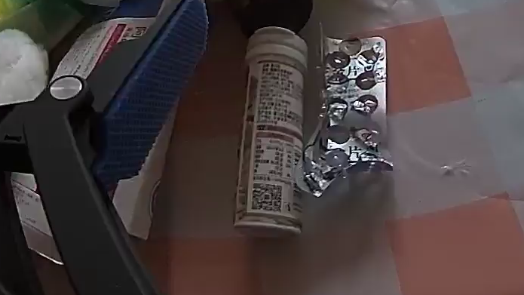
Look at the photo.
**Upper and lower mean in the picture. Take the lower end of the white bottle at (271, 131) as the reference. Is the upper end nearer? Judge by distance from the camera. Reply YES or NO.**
NO

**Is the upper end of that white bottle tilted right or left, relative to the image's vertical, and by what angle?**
6 degrees right

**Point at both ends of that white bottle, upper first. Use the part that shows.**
(282, 28) and (262, 234)

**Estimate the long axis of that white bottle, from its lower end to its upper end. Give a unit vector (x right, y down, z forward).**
x=0.12, y=-0.92, z=0.37

